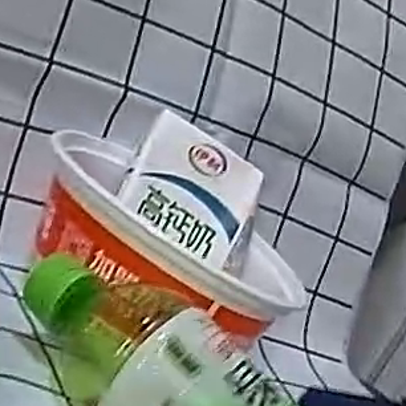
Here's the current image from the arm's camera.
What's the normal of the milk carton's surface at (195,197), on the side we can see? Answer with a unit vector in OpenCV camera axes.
(0.36, -0.11, -0.93)
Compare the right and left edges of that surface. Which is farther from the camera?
Right
